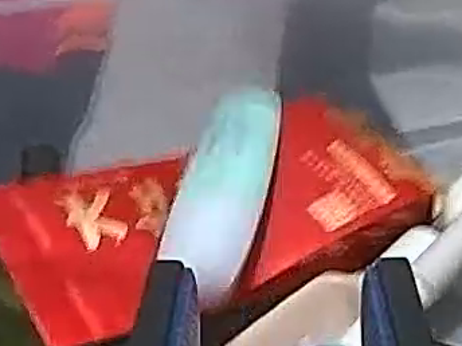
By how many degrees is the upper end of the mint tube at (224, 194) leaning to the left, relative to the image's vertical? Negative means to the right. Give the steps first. Ends: upper (256, 87); lower (192, 301)
Result: -17
